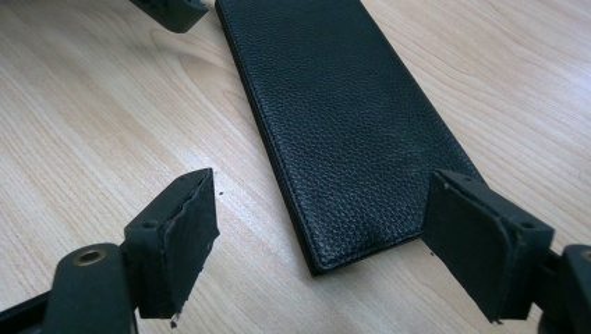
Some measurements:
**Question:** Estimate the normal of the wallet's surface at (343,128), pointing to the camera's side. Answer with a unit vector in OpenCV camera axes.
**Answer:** [0.12, -0.44, -0.89]

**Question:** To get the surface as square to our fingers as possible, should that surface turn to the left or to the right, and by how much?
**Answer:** Turn it left by 9 deg.

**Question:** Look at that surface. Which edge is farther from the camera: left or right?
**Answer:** Right.

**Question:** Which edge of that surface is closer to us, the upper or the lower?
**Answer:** Lower.

